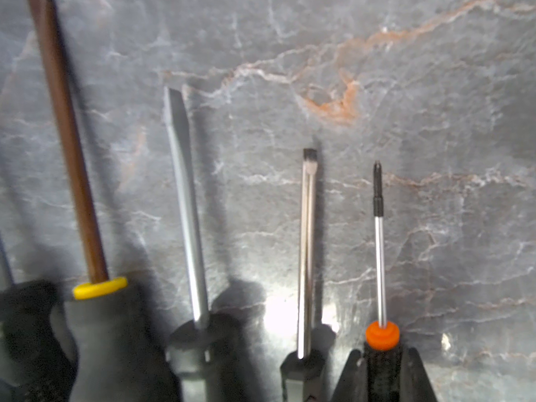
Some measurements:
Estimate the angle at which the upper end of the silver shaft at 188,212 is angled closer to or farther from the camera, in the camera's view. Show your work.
Ends: upper 172,88; lower 203,329
Axis, lower to upper (right, down, forward): (-0.08, -1.00, -0.04)
Result: 4 degrees closer

